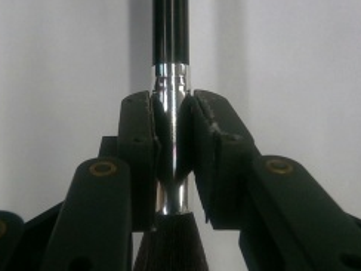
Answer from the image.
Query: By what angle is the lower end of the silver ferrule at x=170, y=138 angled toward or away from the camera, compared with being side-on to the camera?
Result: 1 degree toward
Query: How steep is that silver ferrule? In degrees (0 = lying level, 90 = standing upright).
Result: 2 degrees
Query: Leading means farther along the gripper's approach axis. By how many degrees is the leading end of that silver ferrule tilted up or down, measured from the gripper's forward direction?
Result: 69 degrees up
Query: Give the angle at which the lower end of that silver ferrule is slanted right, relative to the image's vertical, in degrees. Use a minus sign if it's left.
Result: 2
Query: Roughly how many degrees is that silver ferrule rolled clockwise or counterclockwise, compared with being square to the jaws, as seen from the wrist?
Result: 2 degrees counterclockwise
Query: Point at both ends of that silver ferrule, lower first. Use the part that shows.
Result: x=172, y=214 and x=168, y=64
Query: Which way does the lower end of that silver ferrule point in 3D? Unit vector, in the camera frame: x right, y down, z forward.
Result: [0.03, 1.00, -0.02]
